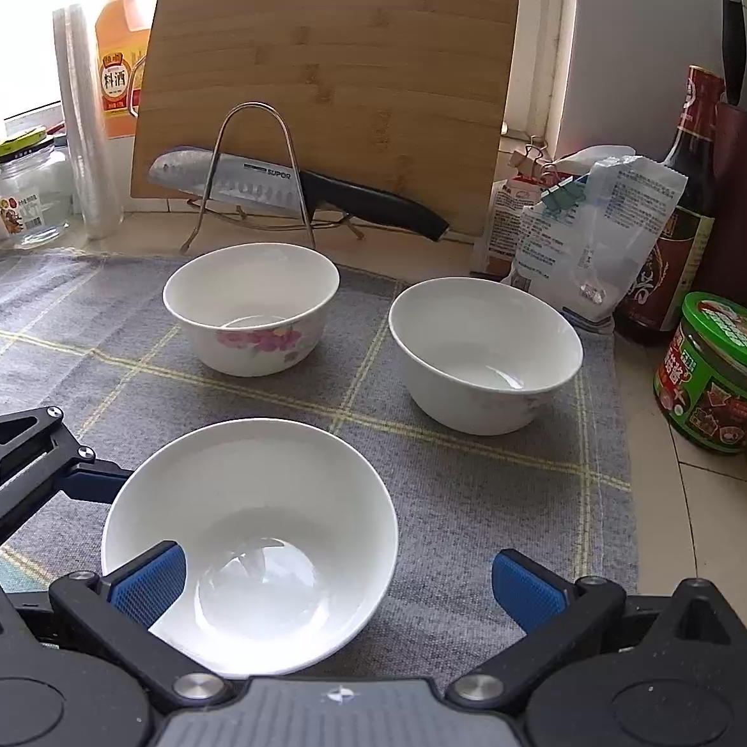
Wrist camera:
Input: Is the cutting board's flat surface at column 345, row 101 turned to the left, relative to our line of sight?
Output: Yep
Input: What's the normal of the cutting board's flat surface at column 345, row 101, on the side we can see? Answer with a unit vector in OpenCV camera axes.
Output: (-0.22, 0.31, -0.92)
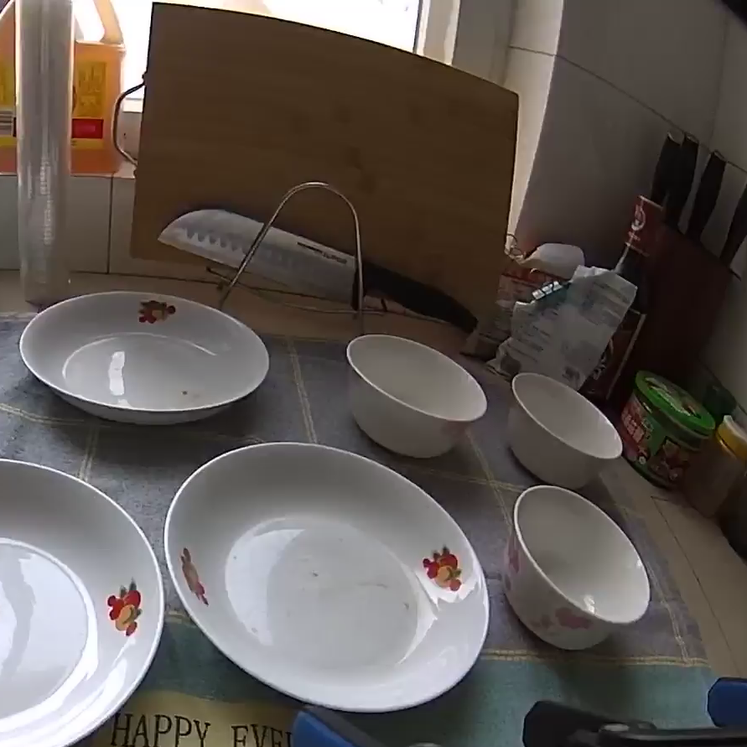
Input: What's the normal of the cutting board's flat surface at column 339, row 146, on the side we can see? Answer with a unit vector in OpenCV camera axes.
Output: (0.31, 0.21, -0.93)
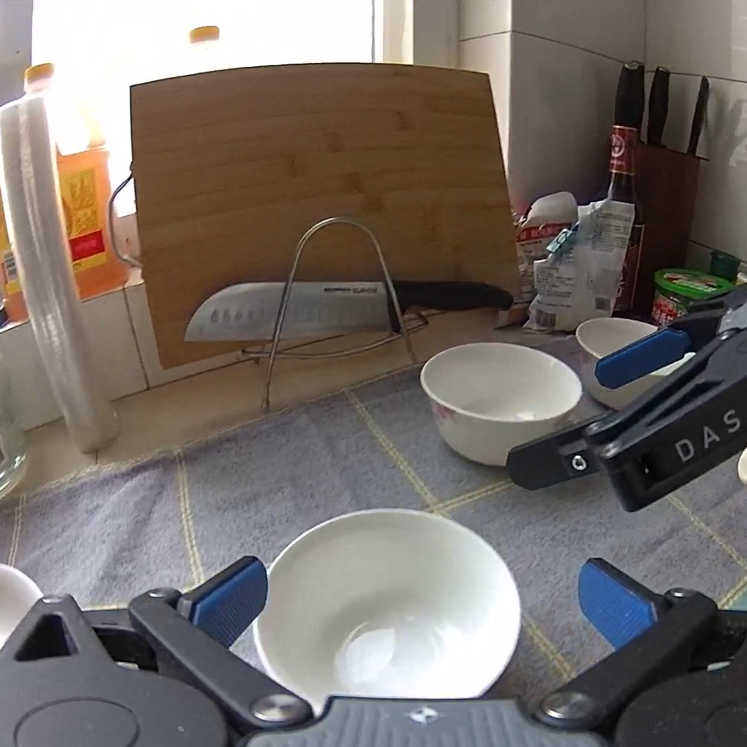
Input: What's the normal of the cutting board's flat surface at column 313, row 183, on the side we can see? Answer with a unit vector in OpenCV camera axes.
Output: (0.37, 0.10, -0.92)
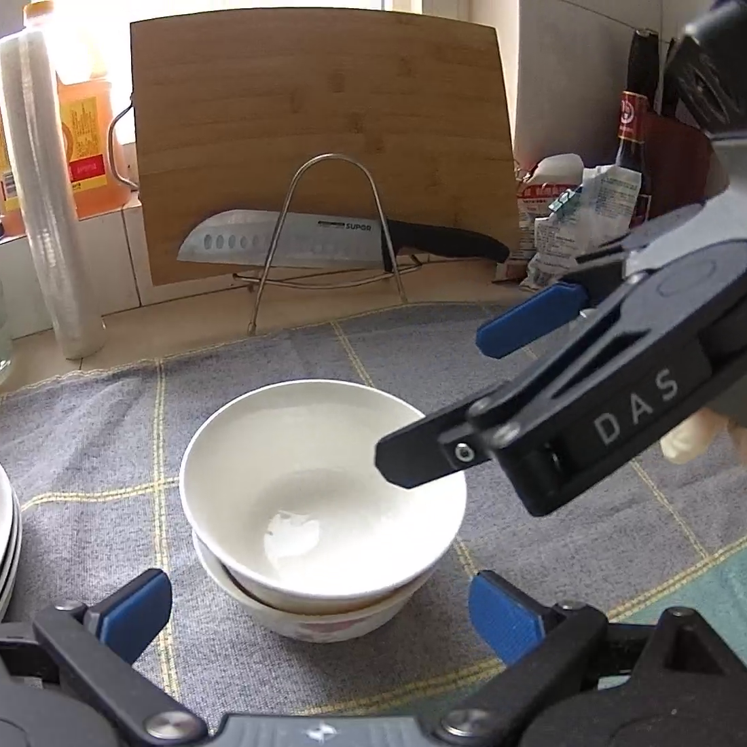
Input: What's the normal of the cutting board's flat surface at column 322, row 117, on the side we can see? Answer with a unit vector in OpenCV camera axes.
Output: (0.34, 0.22, -0.92)
